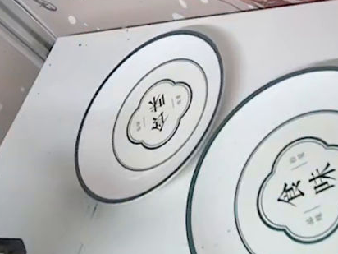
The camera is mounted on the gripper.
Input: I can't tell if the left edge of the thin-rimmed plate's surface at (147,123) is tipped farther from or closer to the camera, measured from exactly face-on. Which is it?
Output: Farther from the camera.
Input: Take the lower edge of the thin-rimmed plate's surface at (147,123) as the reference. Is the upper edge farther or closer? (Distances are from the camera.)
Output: Farther.
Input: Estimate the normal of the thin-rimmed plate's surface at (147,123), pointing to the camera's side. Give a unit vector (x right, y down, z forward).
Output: x=-0.60, y=-0.48, z=-0.64
